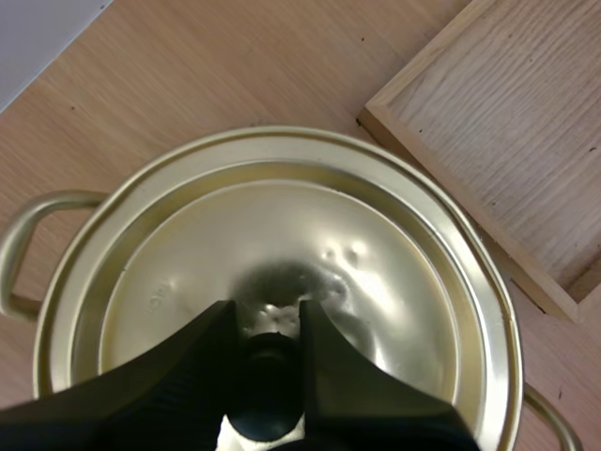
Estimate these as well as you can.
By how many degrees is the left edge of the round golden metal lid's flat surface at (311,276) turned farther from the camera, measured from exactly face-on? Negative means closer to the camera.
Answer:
0
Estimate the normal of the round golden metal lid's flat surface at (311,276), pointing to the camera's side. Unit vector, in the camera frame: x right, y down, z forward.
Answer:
x=-0.03, y=0.04, z=-1.00
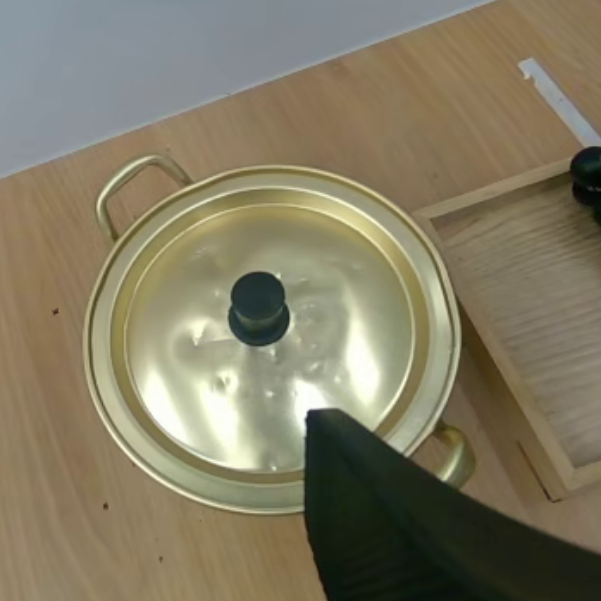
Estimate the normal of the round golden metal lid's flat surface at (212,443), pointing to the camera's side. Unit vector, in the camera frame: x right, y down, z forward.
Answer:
x=-0.05, y=-0.42, z=-0.90
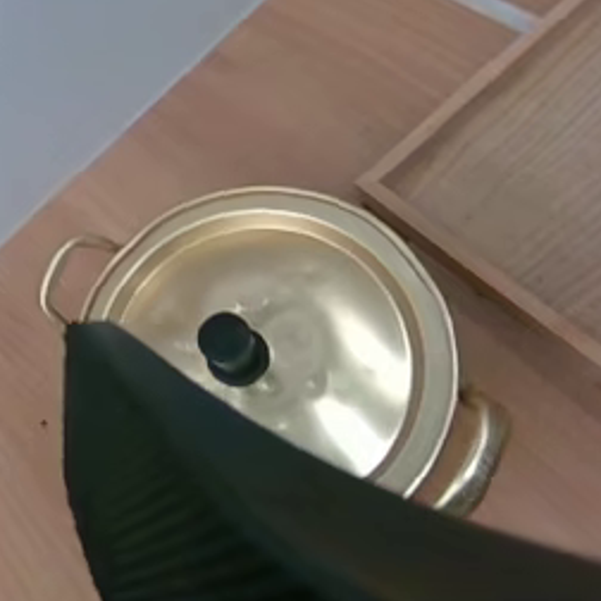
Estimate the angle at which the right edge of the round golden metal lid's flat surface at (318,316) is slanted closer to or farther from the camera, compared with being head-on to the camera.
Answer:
13° closer
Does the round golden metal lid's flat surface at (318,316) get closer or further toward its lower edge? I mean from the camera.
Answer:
Closer
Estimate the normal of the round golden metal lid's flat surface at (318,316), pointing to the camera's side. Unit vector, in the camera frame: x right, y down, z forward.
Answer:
x=-0.22, y=-0.41, z=-0.88
